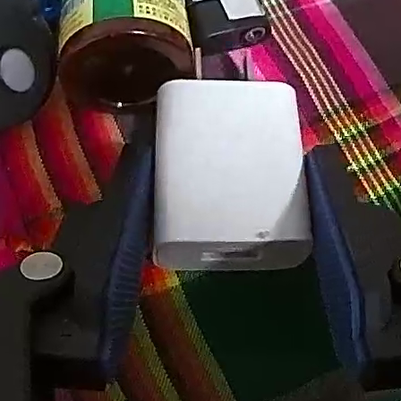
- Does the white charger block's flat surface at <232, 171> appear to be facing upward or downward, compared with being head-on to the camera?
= upward
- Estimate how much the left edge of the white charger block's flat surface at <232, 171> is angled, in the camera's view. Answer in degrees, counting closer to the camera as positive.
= 7
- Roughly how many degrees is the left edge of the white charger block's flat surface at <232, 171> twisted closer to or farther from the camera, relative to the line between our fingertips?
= closer to the camera by 5 deg
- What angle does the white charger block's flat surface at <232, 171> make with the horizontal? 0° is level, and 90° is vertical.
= 4 deg
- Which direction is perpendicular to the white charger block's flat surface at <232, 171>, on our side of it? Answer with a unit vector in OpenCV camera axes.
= x=0.06, y=-0.30, z=-0.95
